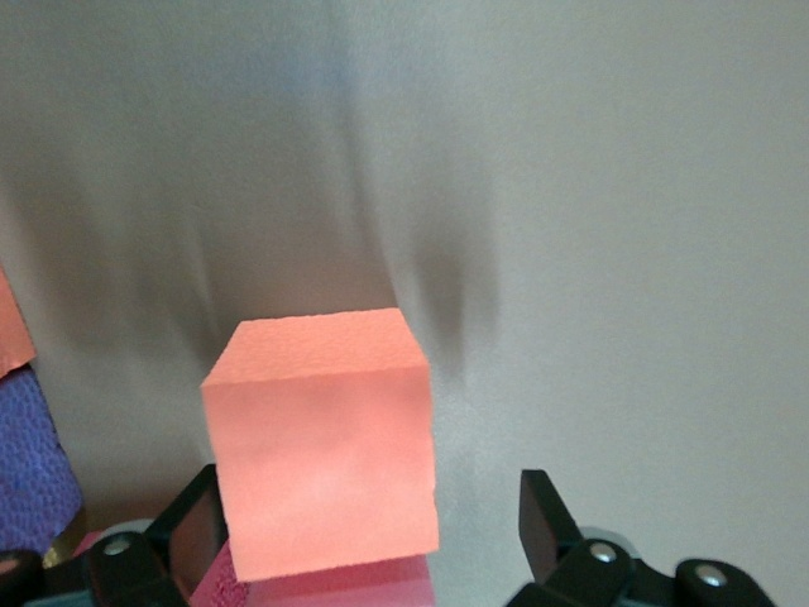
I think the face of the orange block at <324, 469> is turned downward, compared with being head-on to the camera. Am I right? Yes.
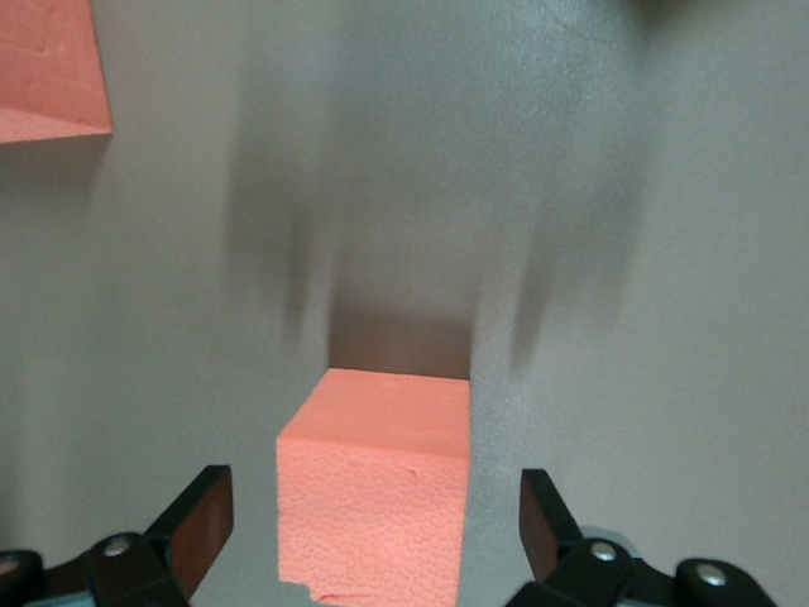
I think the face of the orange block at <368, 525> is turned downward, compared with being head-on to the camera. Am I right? Yes.
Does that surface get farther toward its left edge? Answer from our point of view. Yes.
